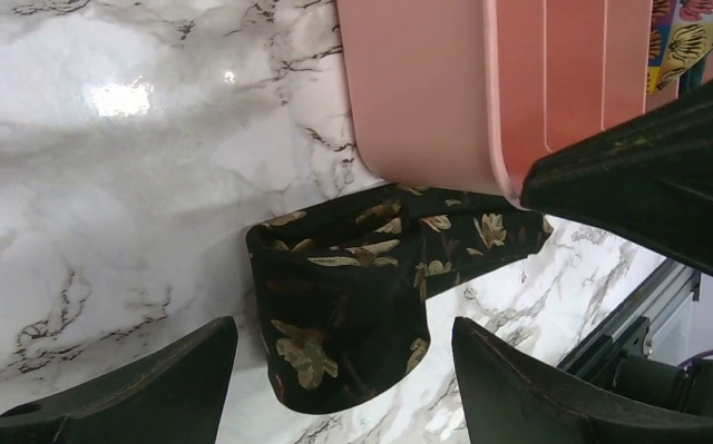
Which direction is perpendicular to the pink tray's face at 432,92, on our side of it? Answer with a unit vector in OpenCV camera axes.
[-0.81, 0.26, -0.52]

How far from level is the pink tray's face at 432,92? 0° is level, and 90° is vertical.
84 degrees

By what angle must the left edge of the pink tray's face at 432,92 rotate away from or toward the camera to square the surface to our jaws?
turn it toward the camera by 54 degrees

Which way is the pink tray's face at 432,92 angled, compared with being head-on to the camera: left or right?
left

